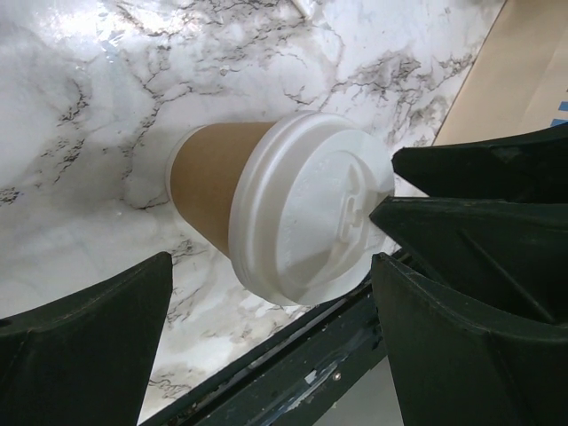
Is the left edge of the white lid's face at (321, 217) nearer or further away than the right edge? Nearer.
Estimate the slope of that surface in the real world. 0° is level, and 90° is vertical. 3°.
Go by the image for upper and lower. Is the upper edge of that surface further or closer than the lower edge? Closer.
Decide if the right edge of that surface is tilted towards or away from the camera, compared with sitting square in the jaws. Away from the camera.
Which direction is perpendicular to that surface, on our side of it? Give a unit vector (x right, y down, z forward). x=0.64, y=0.23, z=-0.74
